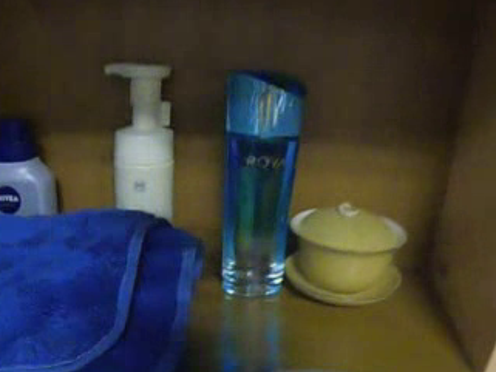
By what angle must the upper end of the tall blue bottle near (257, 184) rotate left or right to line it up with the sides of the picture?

turn it 3 degrees left

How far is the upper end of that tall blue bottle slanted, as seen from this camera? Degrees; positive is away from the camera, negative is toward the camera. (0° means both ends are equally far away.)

-21

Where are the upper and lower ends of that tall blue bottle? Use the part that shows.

(264, 73) and (253, 296)

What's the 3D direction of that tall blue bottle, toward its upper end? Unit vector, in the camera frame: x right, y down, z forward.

[0.03, -0.94, -0.33]

